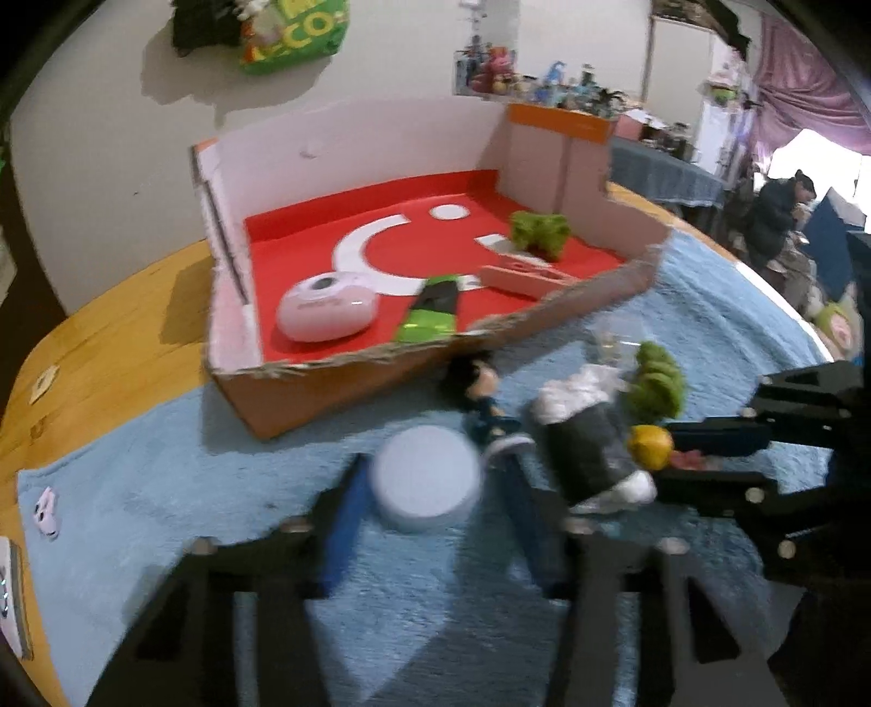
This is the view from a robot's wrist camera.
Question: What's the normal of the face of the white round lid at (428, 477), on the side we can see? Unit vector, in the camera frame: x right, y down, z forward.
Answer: [0.01, -0.66, -0.75]

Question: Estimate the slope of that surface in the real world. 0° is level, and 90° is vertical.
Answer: 1°

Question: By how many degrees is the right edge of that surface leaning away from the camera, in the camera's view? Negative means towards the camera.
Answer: 0

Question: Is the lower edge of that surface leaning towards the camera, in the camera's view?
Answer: yep

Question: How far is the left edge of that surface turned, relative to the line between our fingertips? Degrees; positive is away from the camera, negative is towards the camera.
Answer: 0

